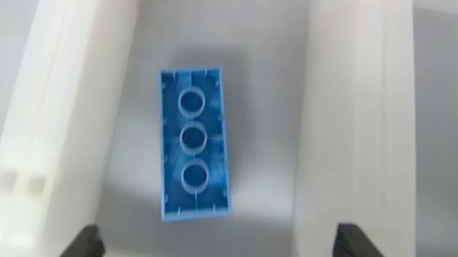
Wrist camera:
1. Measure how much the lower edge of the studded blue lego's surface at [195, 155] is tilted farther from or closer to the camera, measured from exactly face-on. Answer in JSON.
{"direction": "closer", "degrees": 1}
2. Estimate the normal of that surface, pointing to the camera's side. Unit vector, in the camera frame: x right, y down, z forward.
x=0.05, y=-0.08, z=-1.00
